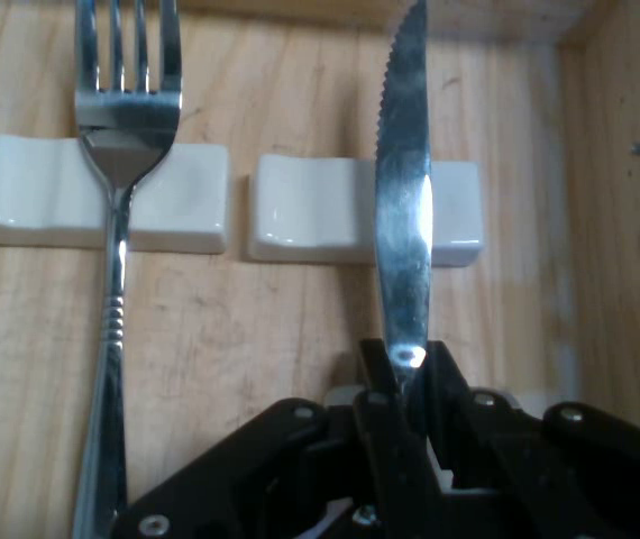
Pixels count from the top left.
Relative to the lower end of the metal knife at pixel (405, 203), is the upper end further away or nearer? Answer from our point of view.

further away

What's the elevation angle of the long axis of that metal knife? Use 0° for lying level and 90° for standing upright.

10 degrees

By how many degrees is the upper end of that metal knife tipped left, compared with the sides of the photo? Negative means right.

2

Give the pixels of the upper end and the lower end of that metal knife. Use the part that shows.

(400, 1) and (411, 393)

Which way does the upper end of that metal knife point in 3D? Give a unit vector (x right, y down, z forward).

x=-0.01, y=-0.99, z=0.16

